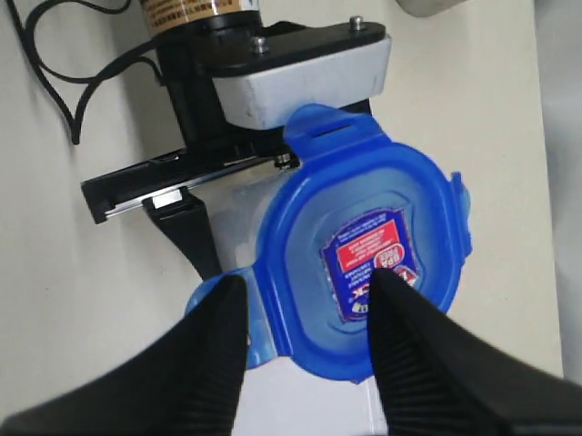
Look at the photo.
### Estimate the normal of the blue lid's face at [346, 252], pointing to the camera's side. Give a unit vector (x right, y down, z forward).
[0.46, 0.04, -0.89]

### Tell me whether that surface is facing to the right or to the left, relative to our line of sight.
Right

